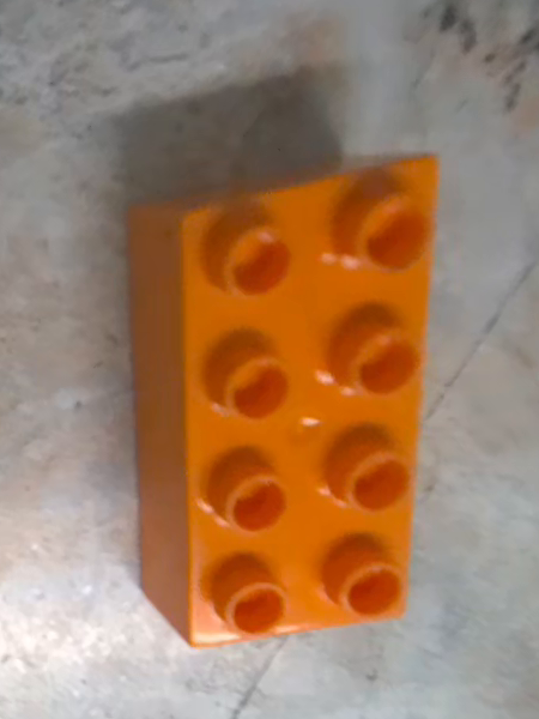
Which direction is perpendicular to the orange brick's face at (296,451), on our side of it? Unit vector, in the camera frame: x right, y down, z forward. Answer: [0.47, 0.22, -0.86]
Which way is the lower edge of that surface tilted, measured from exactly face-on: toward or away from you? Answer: away
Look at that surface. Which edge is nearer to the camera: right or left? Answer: left
